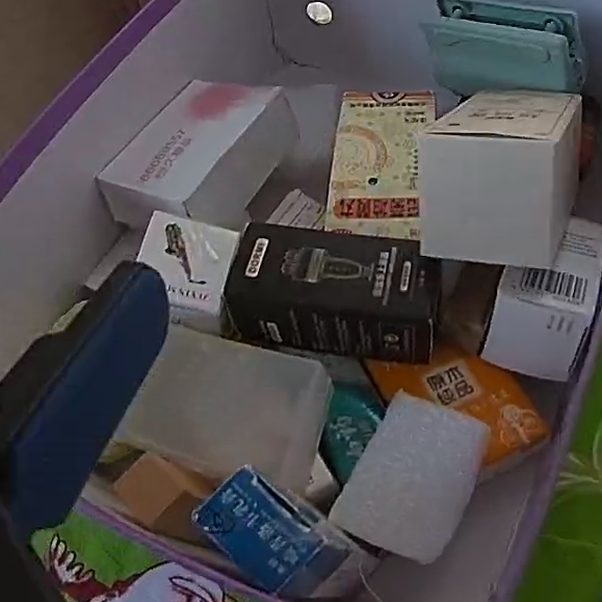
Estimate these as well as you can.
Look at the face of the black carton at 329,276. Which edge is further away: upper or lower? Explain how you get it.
Normal (right, down, forward): (-0.13, -0.52, -0.84)
Result: Upper
